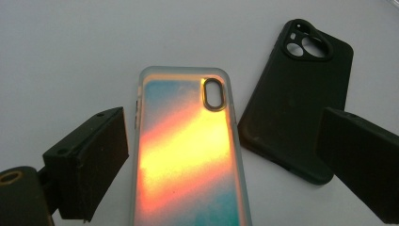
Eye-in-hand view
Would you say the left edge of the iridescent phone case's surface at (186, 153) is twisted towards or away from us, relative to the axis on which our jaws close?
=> Towards.
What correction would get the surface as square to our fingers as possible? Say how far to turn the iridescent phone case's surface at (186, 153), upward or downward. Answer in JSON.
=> {"turn": "down", "degrees": 45}
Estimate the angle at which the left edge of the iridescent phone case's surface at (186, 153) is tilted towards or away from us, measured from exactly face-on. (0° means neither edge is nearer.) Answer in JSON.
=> {"direction": "towards", "degrees": 5}
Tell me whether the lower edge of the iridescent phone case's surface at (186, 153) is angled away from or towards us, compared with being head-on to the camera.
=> Towards.
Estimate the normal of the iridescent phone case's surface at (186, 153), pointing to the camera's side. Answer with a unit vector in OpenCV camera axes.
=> x=0.15, y=-0.45, z=-0.88
